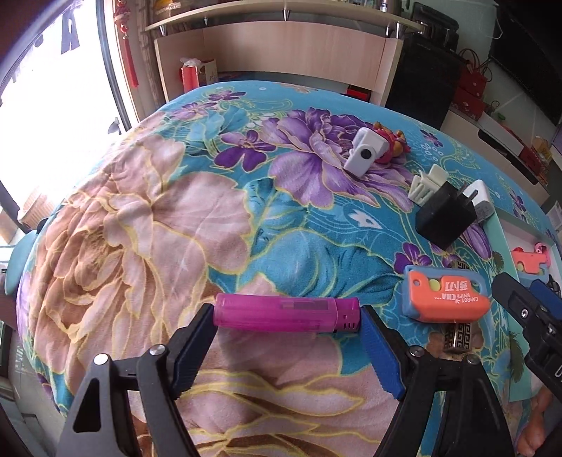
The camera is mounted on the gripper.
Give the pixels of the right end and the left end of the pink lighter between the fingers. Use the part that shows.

<359, 314> and <213, 310>

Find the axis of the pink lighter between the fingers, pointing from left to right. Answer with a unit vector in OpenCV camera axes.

[1.00, 0.03, -0.02]

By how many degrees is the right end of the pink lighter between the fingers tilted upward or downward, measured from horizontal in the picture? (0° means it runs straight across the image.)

down by 2 deg

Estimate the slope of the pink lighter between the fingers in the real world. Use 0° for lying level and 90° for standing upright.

2 deg

